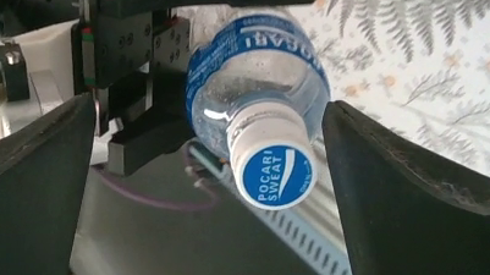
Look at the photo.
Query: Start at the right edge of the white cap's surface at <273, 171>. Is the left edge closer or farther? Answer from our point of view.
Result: Closer.
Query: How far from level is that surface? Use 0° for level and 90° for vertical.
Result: 52°.
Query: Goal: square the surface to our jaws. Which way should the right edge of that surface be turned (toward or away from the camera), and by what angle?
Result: Turn it toward the camera by 1°.
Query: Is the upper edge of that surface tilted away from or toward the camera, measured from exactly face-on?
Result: Toward the camera.
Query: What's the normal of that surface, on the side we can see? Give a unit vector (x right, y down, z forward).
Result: (0.08, 0.45, -0.89)
